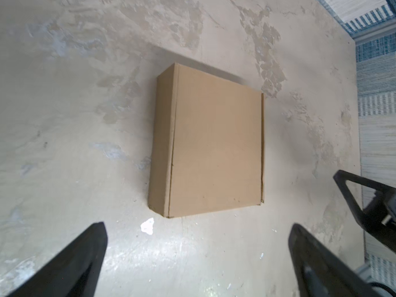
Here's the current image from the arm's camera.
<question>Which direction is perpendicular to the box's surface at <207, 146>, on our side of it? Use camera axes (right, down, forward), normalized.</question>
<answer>[0.55, 0.01, -0.84]</answer>
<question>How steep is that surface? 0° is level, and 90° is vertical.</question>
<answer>1 degree</answer>
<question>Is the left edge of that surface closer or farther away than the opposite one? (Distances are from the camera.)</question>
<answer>Closer</answer>
